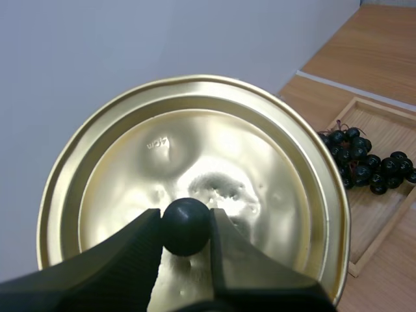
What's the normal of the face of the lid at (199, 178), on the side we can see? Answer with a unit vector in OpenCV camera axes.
[-0.10, -0.15, -0.98]

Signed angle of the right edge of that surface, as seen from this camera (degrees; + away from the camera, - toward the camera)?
-8

